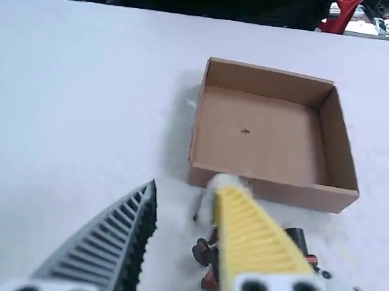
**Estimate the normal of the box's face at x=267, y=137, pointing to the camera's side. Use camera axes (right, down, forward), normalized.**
x=0.14, y=-0.56, z=-0.82

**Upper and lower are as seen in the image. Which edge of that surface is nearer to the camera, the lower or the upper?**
The lower edge.

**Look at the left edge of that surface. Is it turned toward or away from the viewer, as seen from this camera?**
Toward the viewer.

